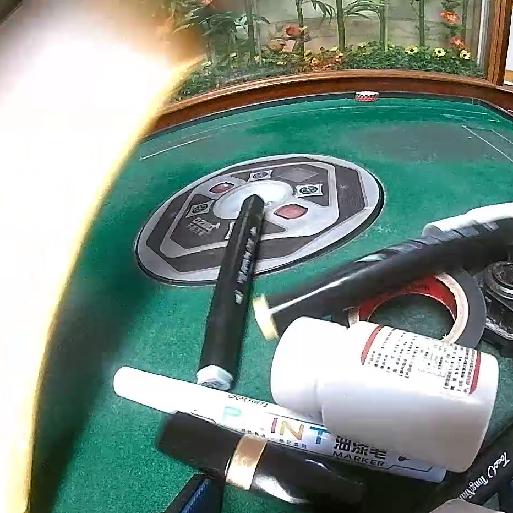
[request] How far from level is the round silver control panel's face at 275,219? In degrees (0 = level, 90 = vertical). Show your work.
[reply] Normal (right, down, forward): x=-0.23, y=-0.79, z=-0.57
Up: x=-0.23, y=-0.79, z=-0.57
Result: 0 degrees
